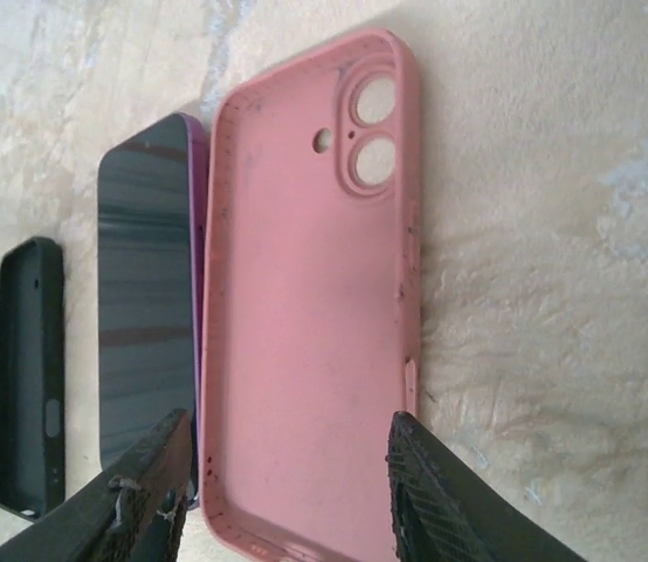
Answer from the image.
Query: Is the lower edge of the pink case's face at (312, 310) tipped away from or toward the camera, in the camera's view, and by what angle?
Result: 2° toward
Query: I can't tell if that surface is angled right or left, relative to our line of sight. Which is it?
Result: Left
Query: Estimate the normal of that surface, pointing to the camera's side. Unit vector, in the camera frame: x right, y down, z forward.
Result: [-0.58, -0.07, -0.81]
